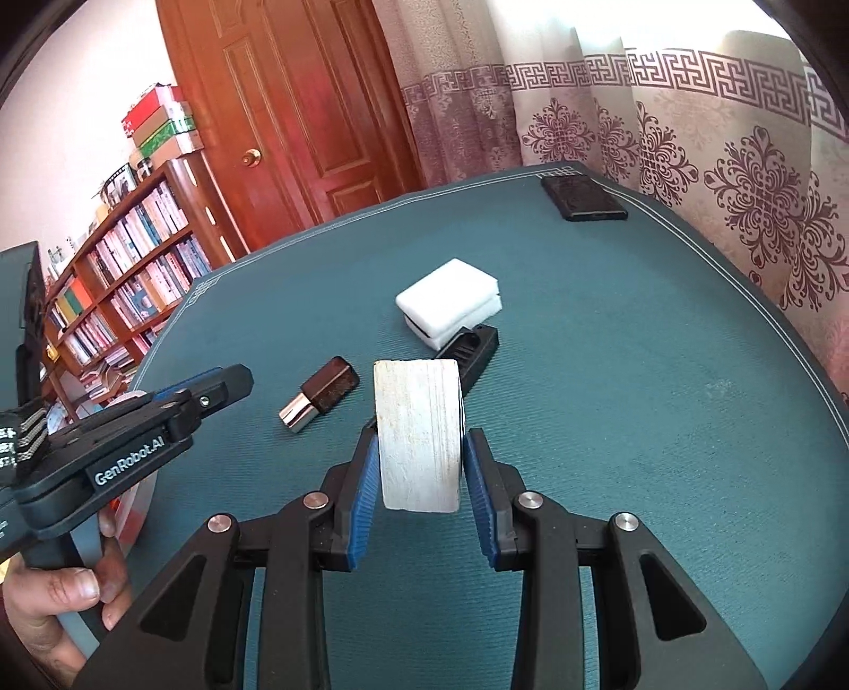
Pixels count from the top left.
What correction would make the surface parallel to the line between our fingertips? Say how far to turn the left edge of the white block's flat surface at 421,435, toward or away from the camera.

turn it 8 degrees toward the camera

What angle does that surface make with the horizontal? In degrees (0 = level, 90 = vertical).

45 degrees

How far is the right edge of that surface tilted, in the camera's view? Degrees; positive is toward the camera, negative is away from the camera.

7

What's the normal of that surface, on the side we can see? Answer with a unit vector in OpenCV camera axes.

(-0.11, -0.02, -0.99)

